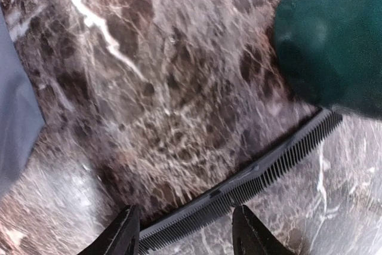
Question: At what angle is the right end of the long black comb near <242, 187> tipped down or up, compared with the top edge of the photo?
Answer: up by 34°

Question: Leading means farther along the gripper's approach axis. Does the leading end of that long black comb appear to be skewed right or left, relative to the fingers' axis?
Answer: right

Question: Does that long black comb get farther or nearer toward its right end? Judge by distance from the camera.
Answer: farther

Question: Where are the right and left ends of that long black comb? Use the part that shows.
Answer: <337, 110> and <135, 245>

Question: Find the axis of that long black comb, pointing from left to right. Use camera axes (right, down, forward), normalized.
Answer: [0.86, -0.48, 0.15]

